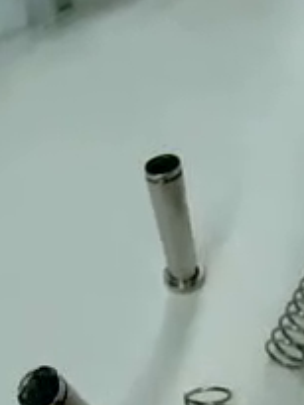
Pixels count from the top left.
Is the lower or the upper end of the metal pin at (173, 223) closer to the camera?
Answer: upper
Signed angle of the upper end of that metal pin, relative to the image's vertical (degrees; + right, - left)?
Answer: -11
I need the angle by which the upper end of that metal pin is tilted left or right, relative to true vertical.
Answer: 0°
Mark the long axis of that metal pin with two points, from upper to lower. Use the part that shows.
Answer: (160, 154) and (187, 291)
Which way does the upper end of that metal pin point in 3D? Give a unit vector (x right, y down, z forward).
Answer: [-0.17, -0.72, -0.67]
